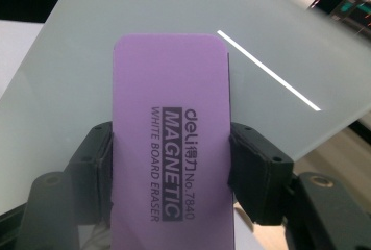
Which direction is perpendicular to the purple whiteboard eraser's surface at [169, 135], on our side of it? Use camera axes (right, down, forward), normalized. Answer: [0.14, -0.09, -0.99]
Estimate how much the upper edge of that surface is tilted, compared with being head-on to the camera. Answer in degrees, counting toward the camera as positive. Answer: -2
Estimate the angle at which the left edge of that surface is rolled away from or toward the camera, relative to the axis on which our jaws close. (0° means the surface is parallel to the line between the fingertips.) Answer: Away from the camera by 1°.
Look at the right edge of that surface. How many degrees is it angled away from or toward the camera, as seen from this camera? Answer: Away from the camera by 4°.
